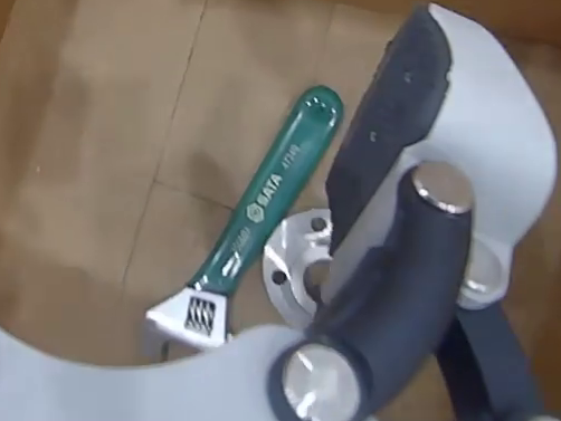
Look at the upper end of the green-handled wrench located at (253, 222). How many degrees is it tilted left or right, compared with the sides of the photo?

right by 31 degrees

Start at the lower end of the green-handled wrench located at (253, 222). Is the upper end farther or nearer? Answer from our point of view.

nearer

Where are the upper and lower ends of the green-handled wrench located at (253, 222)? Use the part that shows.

(332, 90) and (165, 365)

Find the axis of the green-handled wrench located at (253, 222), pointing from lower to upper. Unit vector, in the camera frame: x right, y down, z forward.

(0.53, -0.83, -0.19)

